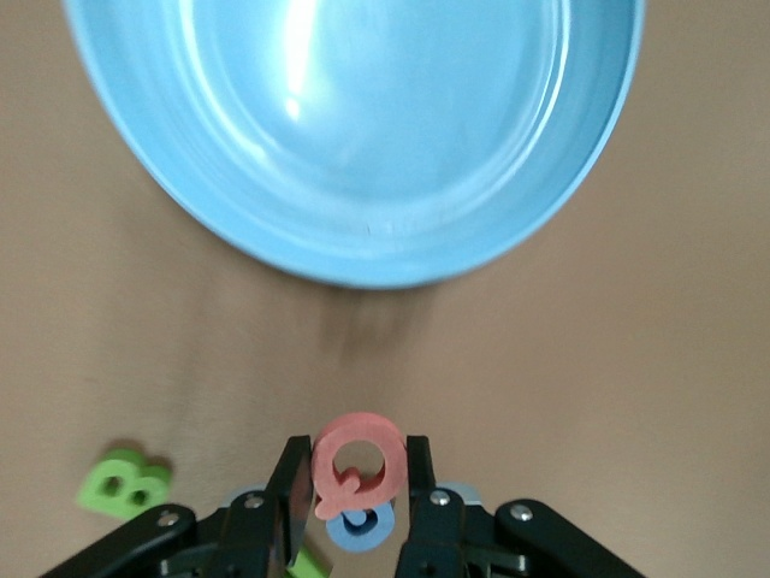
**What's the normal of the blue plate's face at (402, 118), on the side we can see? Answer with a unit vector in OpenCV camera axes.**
[0.18, 0.19, -0.97]

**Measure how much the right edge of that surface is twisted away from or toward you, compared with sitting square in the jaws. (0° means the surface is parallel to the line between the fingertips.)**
Away from me by 10°.

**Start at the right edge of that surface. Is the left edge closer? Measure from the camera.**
Yes.

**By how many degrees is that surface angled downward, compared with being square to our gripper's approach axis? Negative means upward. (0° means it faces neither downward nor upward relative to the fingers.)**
5

